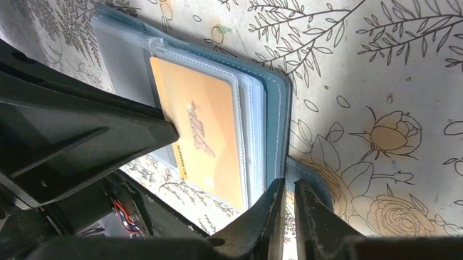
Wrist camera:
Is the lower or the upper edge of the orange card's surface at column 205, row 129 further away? the lower edge
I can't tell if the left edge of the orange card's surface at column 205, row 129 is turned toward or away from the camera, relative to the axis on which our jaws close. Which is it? away from the camera
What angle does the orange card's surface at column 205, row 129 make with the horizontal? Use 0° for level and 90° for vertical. 5 degrees
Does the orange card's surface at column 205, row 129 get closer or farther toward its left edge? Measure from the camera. farther
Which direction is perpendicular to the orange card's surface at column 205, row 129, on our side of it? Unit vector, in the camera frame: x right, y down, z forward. [-0.68, 0.45, -0.58]
